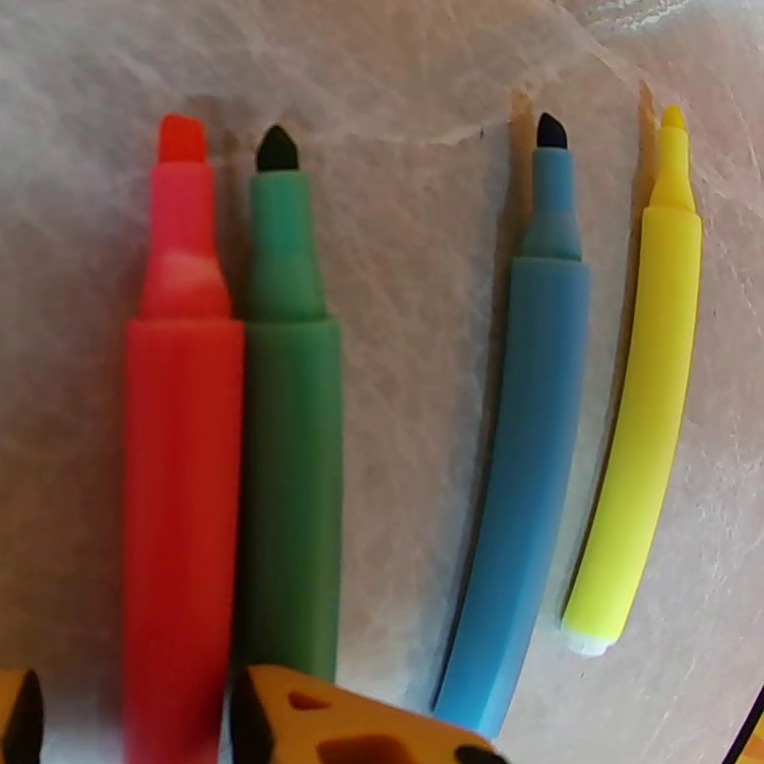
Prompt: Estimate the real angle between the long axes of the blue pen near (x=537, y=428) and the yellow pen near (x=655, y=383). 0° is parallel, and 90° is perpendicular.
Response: 6°

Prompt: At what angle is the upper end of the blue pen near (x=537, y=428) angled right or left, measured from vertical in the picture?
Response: right by 8°

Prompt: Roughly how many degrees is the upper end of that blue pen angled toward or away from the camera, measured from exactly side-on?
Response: toward by 9°

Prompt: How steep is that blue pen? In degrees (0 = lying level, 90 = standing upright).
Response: 2°

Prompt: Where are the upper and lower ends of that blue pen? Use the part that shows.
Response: (x=549, y=114) and (x=460, y=732)

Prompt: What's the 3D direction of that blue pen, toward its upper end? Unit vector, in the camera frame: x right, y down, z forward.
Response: [0.10, -0.99, -0.08]

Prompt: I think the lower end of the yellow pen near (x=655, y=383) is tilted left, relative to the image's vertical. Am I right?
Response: yes

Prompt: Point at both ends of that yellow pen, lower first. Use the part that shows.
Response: (x=582, y=653) and (x=666, y=105)

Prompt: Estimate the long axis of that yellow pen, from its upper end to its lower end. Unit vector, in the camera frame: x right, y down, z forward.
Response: [-0.18, 0.98, 0.02]

